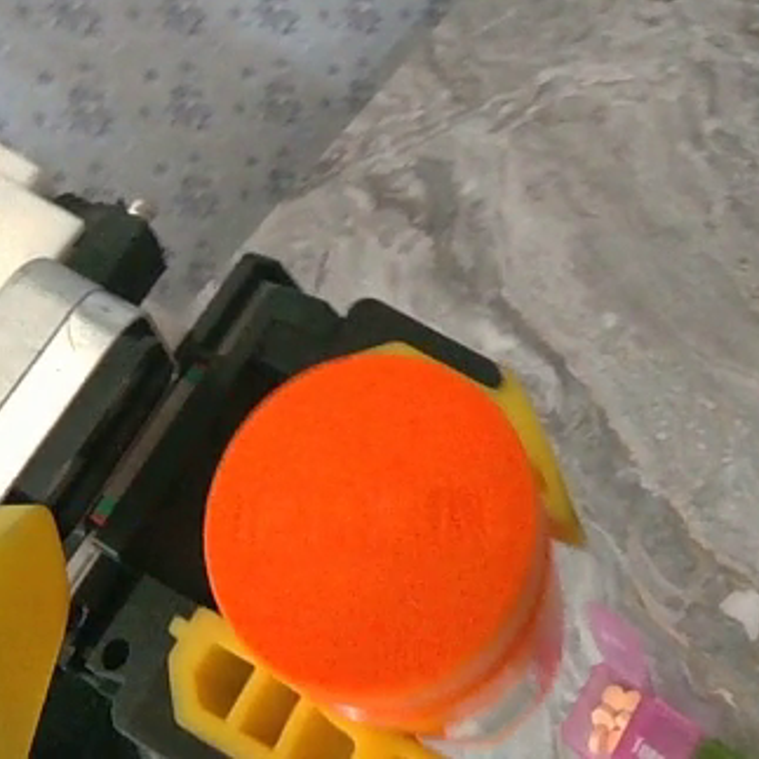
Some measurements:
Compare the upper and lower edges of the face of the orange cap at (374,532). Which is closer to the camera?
the lower edge

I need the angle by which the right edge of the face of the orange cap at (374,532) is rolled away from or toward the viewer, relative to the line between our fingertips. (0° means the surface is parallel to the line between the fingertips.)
toward the viewer by 4 deg

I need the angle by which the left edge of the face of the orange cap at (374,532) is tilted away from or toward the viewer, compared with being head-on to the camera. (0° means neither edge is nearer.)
away from the viewer by 7 deg

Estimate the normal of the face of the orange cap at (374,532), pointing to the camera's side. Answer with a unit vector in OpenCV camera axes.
[-0.12, -0.34, -0.93]

